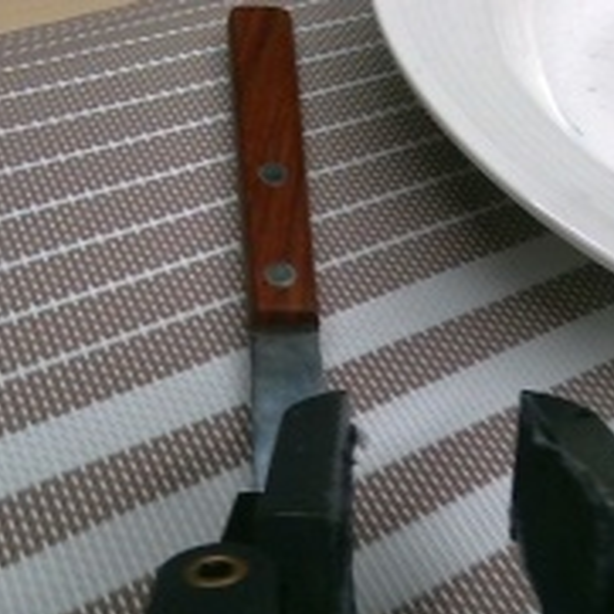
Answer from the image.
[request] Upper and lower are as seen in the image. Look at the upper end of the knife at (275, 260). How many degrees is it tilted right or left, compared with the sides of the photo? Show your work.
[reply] Ends: upper (266, 8); lower (284, 485)
Result: left by 2 degrees
